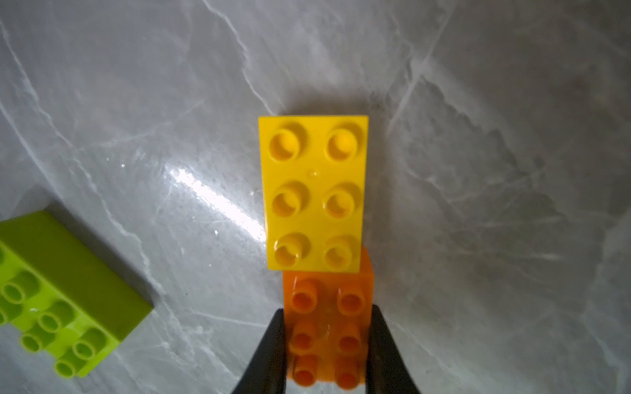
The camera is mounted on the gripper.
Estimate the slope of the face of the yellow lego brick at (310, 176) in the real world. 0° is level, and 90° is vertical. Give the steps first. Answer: Normal (right, down, forward): [-0.01, 0.25, -0.97]
Up: [-0.06, 0.28, -0.96]
Result: 3 deg
